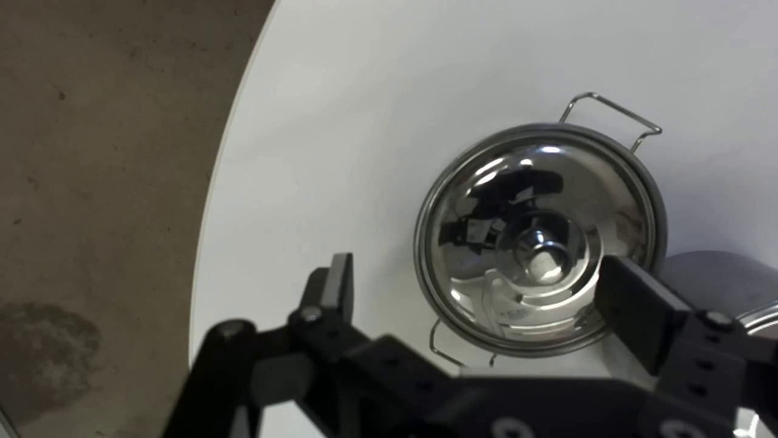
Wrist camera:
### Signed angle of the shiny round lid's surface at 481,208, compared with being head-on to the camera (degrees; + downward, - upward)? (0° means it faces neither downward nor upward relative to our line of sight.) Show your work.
Normal (right, down, forward): x=-0.11, y=0.22, z=-0.97
Result: 12

